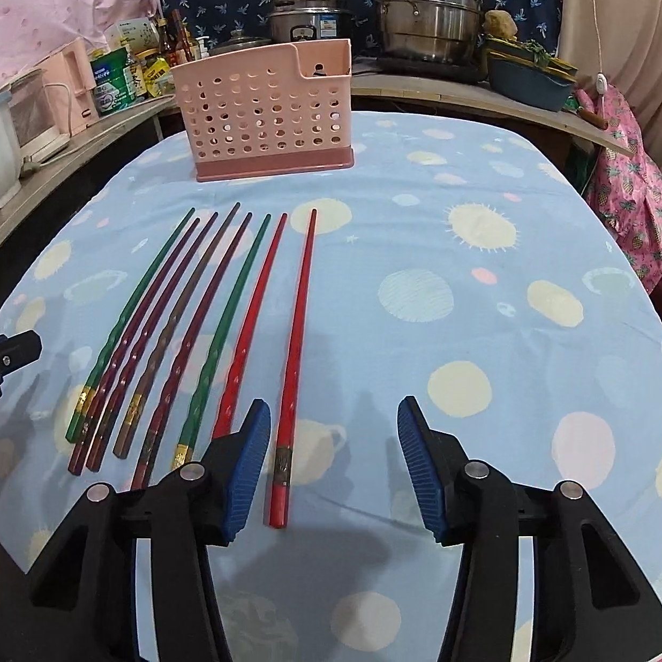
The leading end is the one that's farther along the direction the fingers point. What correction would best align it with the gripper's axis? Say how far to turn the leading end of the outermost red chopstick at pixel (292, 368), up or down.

turn it down by 37 degrees

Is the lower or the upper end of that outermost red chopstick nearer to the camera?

lower

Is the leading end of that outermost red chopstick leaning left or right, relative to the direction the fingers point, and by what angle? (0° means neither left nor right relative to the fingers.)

right by 2 degrees

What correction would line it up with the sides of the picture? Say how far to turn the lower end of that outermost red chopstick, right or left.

turn it right by 7 degrees

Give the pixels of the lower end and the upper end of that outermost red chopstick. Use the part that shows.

(277, 528) and (314, 208)

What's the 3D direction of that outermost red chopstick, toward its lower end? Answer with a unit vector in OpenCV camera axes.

(-0.04, 0.79, -0.61)

